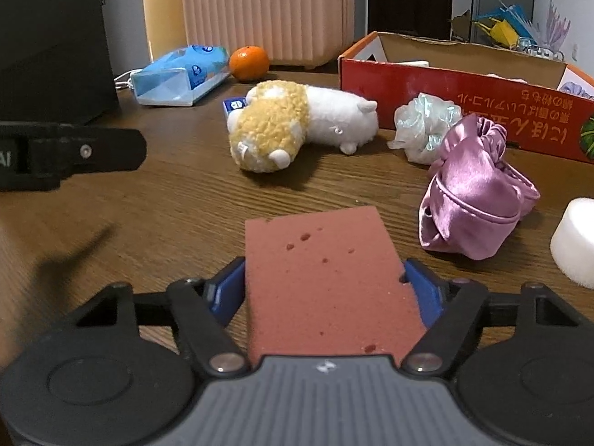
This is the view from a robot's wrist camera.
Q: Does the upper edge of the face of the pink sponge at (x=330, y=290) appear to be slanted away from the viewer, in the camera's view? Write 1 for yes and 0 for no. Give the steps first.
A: Normal (right, down, forward): x=-0.04, y=-0.74, z=-0.67
Result: 1
